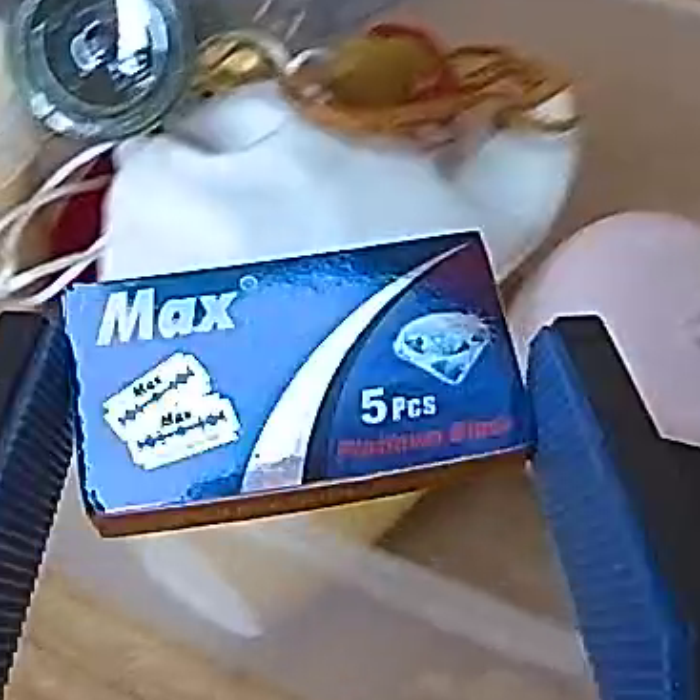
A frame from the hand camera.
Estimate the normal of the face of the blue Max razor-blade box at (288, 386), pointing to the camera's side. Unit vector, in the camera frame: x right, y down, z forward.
x=0.05, y=-0.35, z=-0.93
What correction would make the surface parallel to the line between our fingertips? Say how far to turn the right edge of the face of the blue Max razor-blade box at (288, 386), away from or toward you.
0 degrees
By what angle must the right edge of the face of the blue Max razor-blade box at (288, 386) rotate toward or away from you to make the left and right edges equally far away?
0 degrees
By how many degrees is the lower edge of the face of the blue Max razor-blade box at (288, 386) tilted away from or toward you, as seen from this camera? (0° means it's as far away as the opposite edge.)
toward me by 19 degrees
